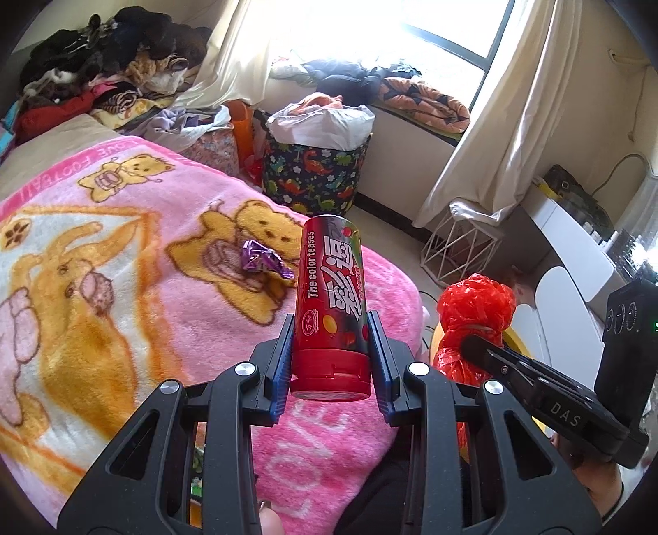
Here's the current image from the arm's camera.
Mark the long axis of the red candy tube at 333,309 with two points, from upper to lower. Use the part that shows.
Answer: 332,214 and 333,402
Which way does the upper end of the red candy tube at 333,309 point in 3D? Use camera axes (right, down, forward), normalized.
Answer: x=0.00, y=-0.82, z=0.57
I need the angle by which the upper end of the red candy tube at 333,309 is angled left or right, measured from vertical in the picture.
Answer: 0 deg
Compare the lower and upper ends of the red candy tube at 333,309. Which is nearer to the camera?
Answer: lower
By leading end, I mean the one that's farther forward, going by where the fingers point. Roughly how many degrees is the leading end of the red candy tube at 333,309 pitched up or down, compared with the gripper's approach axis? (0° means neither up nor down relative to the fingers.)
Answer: 39 deg up
